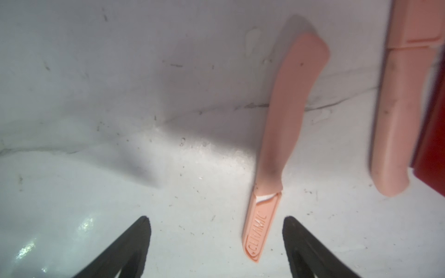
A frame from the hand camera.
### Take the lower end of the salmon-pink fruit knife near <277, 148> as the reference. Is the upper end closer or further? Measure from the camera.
closer

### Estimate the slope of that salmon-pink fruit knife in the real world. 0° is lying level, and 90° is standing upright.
0 degrees

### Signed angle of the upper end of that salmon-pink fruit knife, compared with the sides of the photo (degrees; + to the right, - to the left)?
14

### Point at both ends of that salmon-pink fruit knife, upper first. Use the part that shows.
<306, 33> and <250, 259>

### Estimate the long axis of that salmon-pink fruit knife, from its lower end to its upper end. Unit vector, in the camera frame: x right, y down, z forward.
(0.05, -0.87, -0.49)

